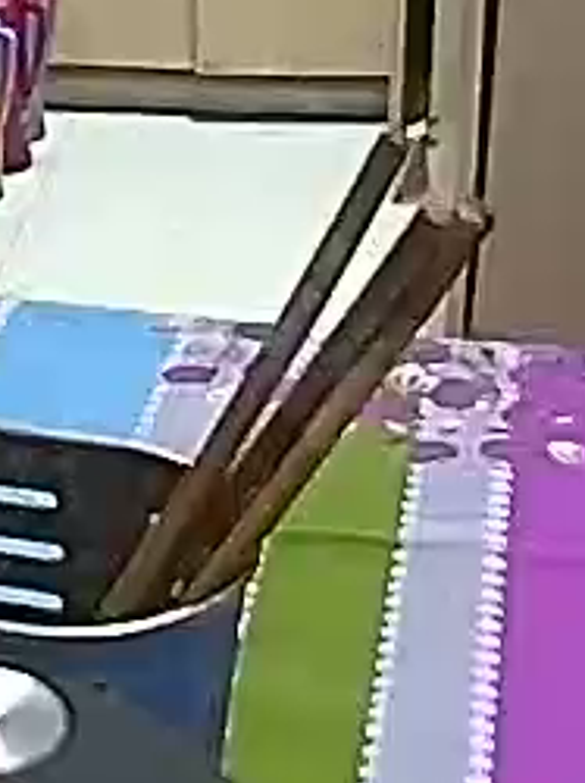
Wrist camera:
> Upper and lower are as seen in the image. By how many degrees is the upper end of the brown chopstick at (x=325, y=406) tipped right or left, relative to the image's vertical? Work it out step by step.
Ends: upper (x=462, y=202); lower (x=181, y=605)
Result: 35 degrees right
